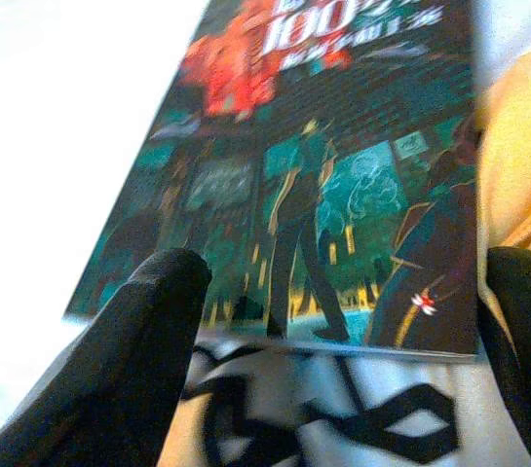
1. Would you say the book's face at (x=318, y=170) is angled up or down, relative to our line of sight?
Up
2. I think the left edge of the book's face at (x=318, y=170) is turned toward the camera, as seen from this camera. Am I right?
No
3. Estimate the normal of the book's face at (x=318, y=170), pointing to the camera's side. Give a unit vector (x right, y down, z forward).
[-0.44, -0.46, -0.77]
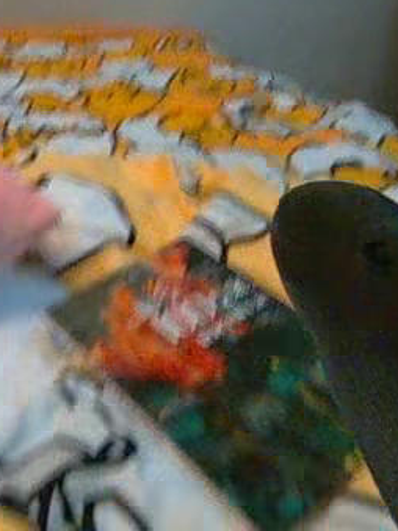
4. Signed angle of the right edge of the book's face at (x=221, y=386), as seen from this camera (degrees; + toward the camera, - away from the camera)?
-7
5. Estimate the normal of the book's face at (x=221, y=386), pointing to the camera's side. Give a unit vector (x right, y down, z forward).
[0.07, -0.77, -0.64]
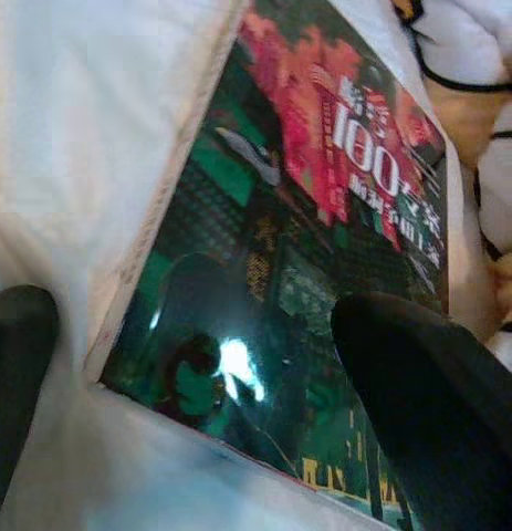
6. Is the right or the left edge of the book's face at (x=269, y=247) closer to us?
The left edge
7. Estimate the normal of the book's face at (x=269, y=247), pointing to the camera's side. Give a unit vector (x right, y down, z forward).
[0.70, -0.22, -0.68]
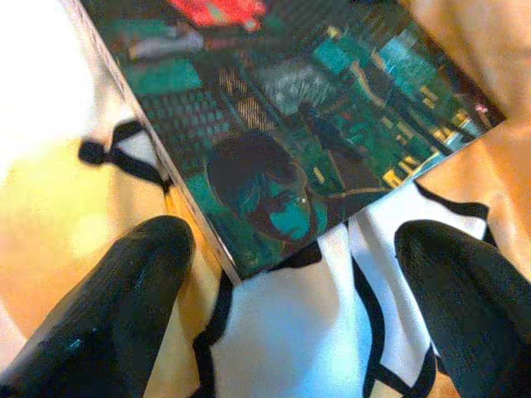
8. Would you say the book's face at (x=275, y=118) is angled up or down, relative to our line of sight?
Up
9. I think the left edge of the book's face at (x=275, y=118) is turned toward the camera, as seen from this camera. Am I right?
Yes
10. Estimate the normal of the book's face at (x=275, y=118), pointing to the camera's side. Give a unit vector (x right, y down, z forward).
[0.31, -0.38, -0.88]
